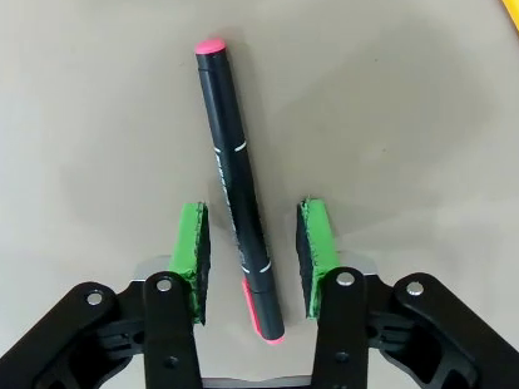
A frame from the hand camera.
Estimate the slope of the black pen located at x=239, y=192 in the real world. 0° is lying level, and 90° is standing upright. 2°
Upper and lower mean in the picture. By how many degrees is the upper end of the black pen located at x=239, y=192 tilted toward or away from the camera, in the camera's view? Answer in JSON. {"direction": "toward", "degrees": 36}
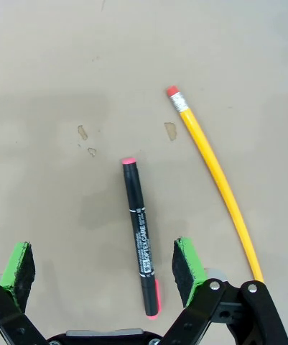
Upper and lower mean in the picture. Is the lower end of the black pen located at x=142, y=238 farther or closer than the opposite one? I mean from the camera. Farther
